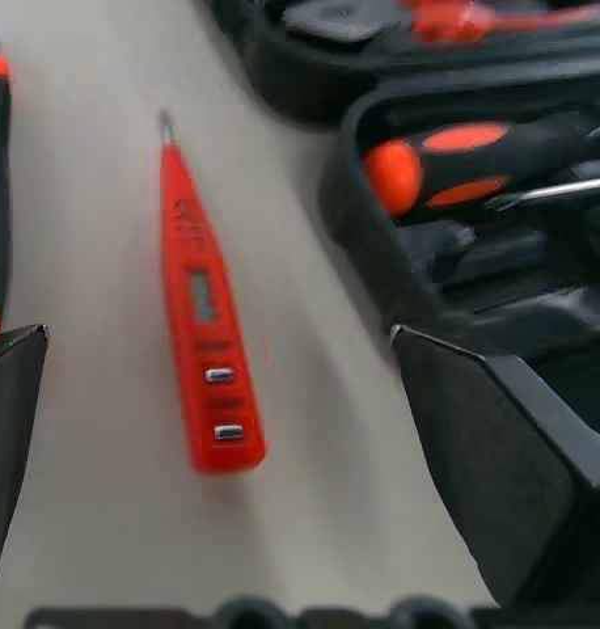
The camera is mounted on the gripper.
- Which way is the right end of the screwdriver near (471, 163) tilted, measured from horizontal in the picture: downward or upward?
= up
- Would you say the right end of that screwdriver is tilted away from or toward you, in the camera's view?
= away
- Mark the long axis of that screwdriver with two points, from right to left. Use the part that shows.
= (597, 134) and (368, 186)
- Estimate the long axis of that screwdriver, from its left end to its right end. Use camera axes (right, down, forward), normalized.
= (0.84, -0.26, 0.48)
